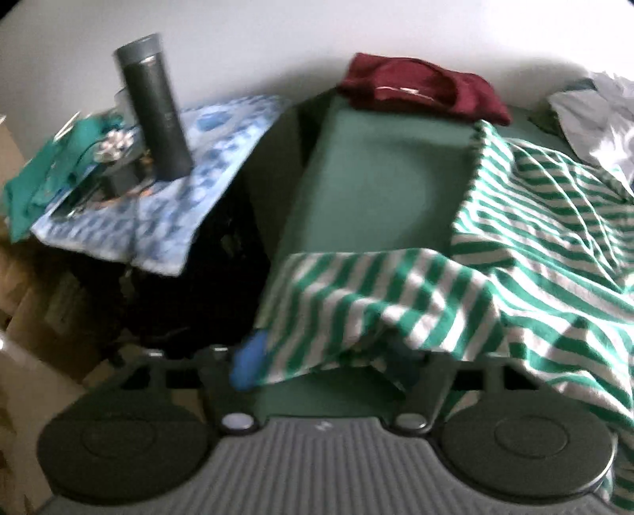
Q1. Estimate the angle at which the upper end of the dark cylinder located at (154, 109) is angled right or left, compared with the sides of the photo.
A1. left by 18°

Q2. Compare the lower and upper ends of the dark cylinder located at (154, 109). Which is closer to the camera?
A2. upper

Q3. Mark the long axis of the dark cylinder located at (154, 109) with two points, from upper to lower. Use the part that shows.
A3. (135, 40) and (179, 178)

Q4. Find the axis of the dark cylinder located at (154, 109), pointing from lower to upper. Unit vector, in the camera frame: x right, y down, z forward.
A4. x=-0.09, y=-0.67, z=-0.74

